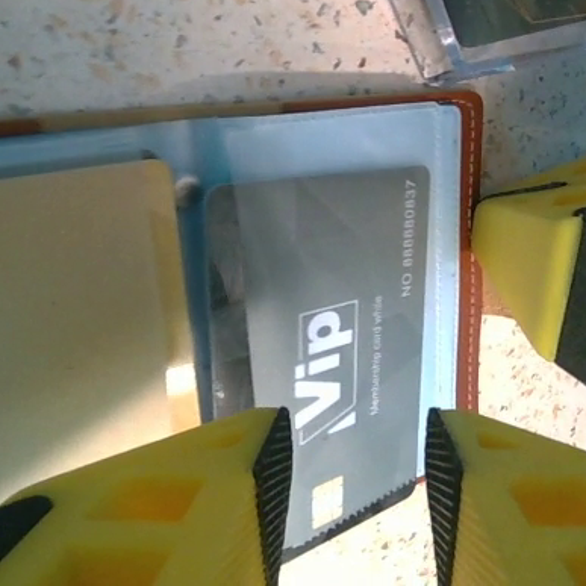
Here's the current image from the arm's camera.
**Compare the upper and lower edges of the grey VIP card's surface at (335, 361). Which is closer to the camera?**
the upper edge

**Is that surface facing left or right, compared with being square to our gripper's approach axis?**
right

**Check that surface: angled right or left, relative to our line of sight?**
right

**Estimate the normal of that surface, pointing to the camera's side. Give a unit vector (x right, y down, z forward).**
(0.53, 0.26, -0.81)

